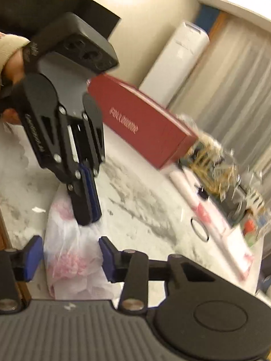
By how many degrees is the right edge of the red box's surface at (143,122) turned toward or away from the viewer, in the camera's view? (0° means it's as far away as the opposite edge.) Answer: 19 degrees toward
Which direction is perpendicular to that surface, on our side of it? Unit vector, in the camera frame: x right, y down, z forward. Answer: (-0.36, 0.18, -0.91)
